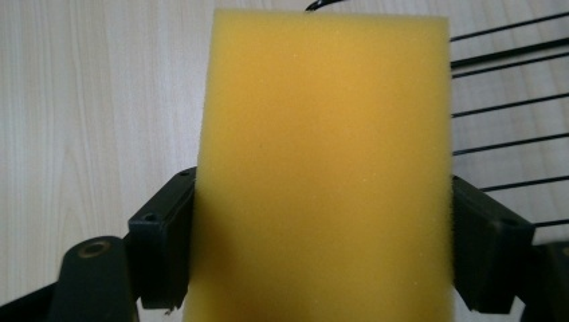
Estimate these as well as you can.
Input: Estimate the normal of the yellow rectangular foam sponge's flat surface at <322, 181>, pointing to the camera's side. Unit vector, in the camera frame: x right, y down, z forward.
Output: (-0.02, -0.10, -0.99)
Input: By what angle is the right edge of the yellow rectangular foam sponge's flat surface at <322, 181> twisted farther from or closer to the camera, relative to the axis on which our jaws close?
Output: Closer to the camera by 2°
